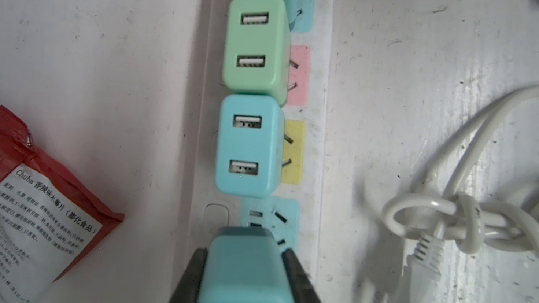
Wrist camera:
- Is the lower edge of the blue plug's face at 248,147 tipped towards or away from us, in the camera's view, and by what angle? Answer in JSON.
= {"direction": "towards", "degrees": 1}
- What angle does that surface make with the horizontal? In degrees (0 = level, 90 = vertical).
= 3 deg.
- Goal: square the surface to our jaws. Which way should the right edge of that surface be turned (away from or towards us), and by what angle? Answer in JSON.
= {"turn": "away", "degrees": 11}
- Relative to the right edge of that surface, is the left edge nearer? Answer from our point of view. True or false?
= False.
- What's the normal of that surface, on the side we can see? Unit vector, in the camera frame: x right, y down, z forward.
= x=-0.08, y=0.00, z=-1.00
